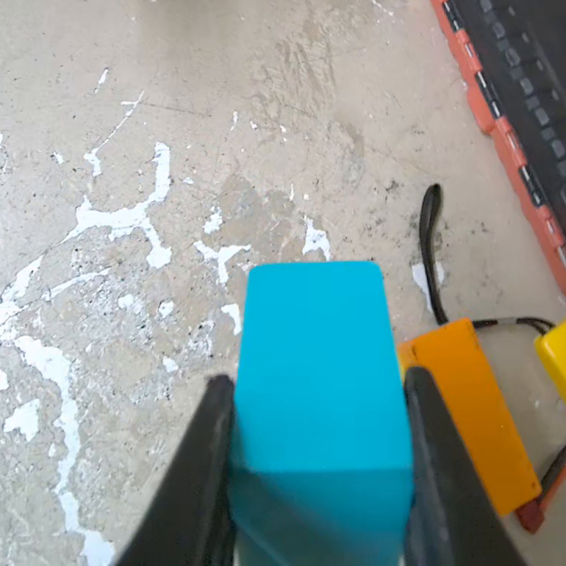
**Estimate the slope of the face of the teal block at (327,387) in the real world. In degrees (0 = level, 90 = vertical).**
36°

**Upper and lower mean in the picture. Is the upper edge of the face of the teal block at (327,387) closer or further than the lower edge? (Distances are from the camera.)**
Further

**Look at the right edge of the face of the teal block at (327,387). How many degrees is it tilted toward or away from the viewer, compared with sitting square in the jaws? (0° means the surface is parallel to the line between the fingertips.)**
Toward by 1°

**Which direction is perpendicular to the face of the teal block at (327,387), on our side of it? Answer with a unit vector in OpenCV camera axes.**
(-0.04, -0.70, -0.71)

